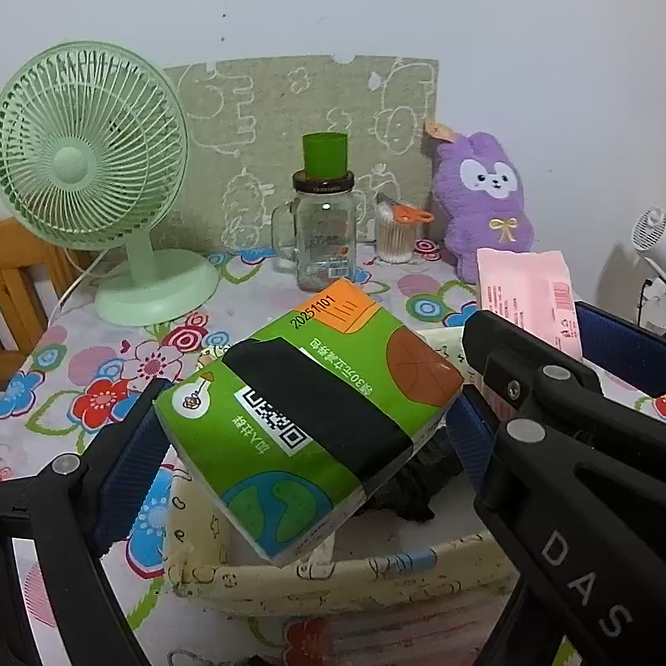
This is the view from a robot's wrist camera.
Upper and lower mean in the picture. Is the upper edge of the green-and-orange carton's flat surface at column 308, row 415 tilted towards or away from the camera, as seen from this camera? Away.
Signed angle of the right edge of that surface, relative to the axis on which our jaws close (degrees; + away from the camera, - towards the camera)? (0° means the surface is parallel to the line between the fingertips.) -1
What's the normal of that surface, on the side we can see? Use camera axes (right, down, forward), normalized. (0.03, -0.59, -0.81)
